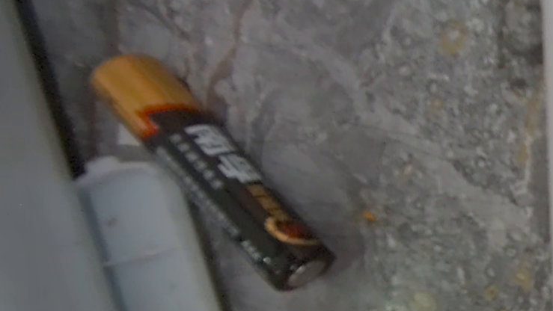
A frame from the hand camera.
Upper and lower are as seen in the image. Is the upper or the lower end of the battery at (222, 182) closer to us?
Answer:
the lower end
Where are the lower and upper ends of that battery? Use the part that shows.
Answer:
(311, 280) and (111, 58)
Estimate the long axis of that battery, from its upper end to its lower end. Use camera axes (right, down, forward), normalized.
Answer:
[0.51, 0.71, -0.48]
